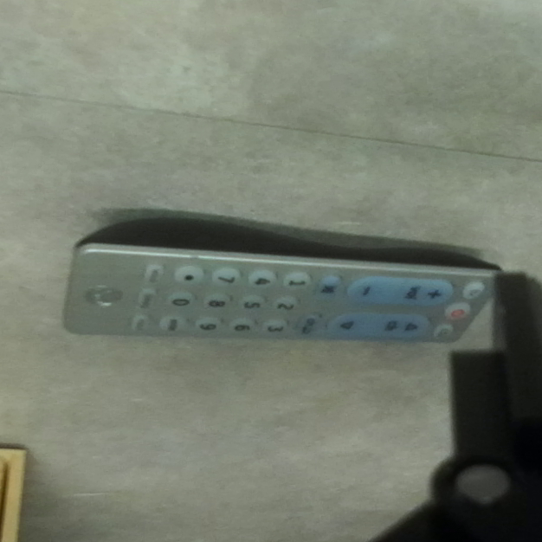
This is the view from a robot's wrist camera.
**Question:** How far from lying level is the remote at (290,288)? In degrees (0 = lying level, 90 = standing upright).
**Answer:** 3 degrees

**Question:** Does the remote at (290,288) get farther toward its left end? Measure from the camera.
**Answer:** no

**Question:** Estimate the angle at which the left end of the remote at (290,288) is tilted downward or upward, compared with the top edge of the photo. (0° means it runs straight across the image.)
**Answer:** 4 degrees upward

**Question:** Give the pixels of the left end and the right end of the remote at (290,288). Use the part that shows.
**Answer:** (66,273) and (496,302)

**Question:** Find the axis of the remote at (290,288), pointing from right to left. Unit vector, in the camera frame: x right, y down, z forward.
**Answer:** [-0.96, -0.07, -0.26]

